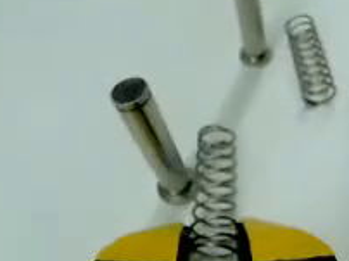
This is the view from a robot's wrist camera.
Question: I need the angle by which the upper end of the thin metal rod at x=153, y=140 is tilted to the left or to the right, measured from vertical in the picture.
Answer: left by 26°

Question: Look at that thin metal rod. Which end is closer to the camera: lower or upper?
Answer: upper

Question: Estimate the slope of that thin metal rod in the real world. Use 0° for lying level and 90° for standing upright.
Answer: 89°

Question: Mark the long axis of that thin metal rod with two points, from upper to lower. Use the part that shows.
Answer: x=124, y=79 and x=184, y=200

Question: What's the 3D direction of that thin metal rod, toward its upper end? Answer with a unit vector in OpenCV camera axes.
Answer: [-0.24, -0.60, -0.76]

